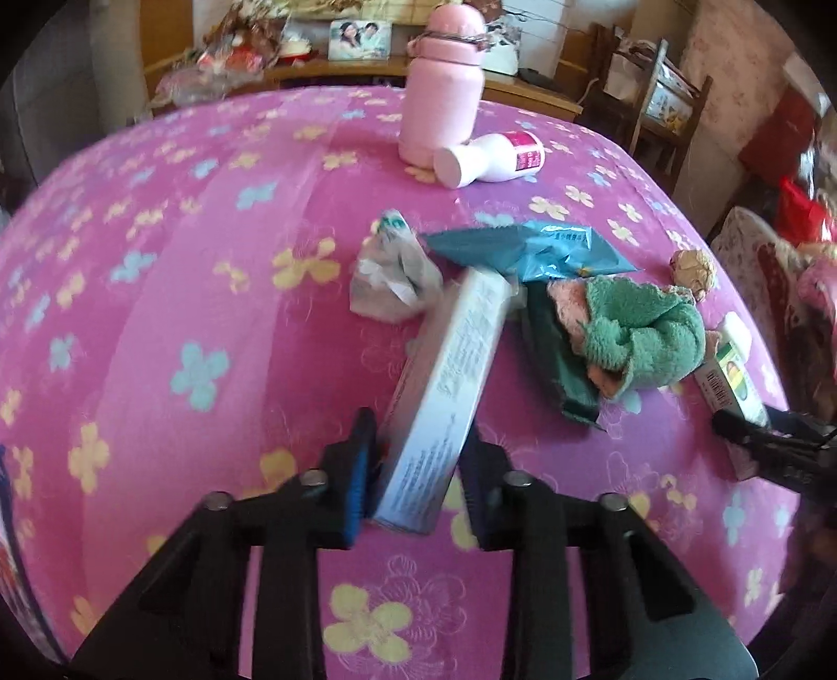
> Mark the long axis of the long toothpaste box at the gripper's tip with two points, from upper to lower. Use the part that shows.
(487,269) and (390,528)
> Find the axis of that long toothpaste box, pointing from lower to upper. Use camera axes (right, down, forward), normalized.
[0.35, -0.75, 0.57]
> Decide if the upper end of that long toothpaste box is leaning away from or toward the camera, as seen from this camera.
Away
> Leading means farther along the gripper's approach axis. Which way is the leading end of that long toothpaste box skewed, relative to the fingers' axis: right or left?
Right
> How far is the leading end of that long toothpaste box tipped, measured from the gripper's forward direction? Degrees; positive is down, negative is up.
-38
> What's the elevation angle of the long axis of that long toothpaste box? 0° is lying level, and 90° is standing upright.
1 degree
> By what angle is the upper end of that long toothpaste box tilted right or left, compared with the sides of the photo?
Right by 20 degrees
